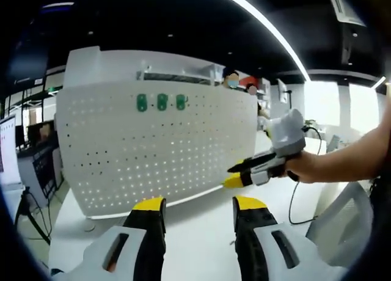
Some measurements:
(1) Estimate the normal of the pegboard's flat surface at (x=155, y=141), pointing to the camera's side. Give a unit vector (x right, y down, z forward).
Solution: x=0.51, y=0.18, z=-0.84
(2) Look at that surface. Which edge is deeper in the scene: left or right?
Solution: the right edge
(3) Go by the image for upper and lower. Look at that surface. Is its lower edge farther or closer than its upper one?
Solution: farther
